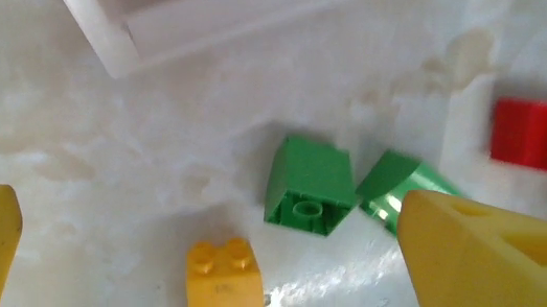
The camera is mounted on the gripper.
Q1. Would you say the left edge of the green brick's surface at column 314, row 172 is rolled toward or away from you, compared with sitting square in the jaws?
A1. Toward

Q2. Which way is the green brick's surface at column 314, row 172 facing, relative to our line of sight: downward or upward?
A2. Up

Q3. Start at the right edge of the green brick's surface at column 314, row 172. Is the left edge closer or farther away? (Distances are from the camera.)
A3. Closer

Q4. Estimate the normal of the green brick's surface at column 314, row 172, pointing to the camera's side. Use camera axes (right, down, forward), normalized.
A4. [0.31, -0.59, -0.75]

